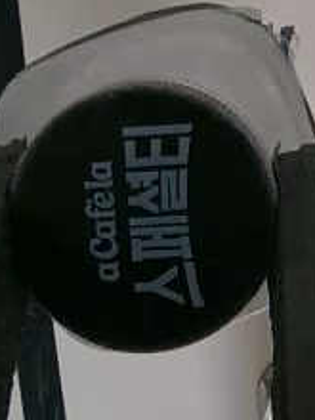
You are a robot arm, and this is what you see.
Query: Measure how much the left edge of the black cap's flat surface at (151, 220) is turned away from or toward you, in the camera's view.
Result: 7 degrees away
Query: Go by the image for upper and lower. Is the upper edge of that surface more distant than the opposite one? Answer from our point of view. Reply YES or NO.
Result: NO
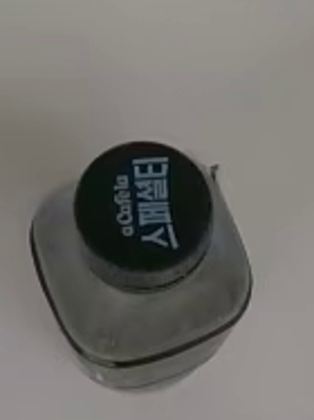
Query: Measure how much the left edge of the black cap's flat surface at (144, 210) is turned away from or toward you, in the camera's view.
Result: 0 degrees
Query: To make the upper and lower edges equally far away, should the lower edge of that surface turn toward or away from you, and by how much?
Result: turn it 19 degrees away from me
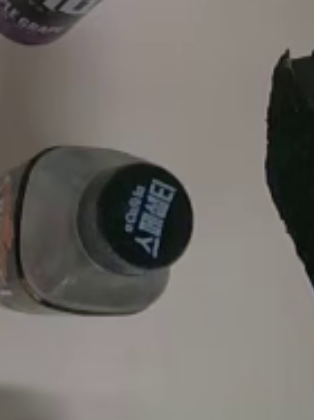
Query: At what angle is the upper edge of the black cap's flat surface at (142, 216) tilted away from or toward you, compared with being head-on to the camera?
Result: 7 degrees away
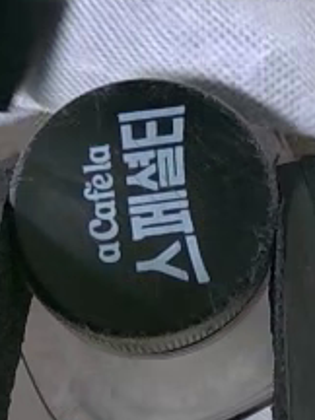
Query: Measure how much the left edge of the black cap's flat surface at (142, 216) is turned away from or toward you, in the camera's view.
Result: 9 degrees away
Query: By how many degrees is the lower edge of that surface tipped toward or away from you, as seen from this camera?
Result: 6 degrees toward
